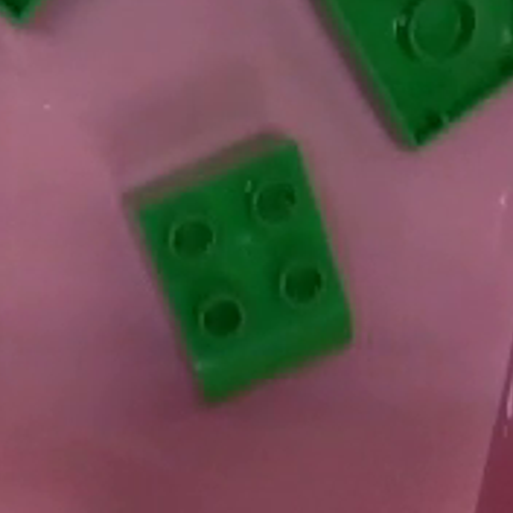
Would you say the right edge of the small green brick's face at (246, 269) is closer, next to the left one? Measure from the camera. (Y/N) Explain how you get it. Normal (right, down, forward): [0.26, 0.12, -0.96]
Result: N
